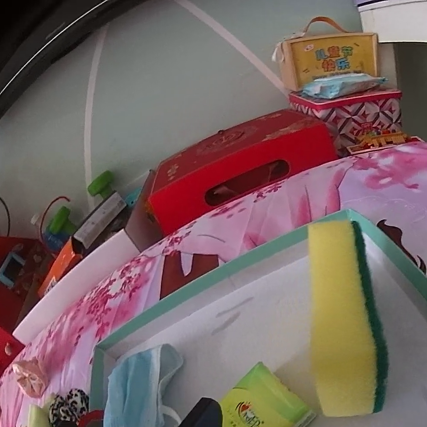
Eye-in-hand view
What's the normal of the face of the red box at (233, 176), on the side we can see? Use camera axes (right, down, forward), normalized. x=-0.04, y=0.13, z=-0.99
